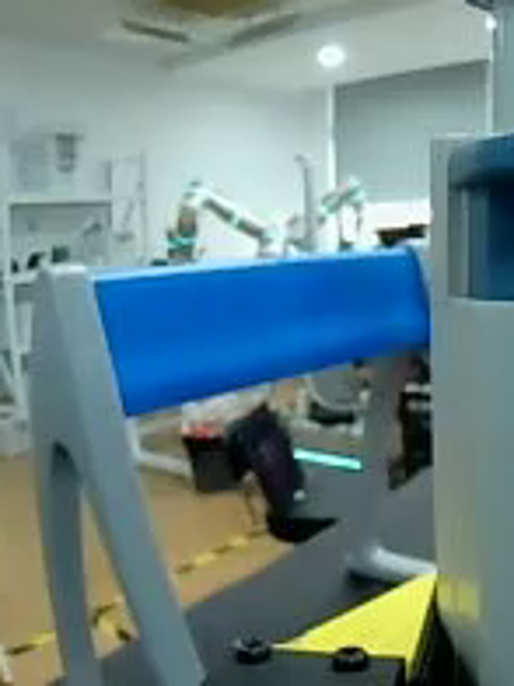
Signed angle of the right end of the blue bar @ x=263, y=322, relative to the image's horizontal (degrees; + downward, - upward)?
-8

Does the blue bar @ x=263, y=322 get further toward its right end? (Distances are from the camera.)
Yes

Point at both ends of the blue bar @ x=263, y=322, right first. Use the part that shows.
x=426, y=299 and x=102, y=346

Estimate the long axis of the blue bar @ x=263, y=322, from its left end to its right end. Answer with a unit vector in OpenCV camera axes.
[0.75, -0.13, 0.65]

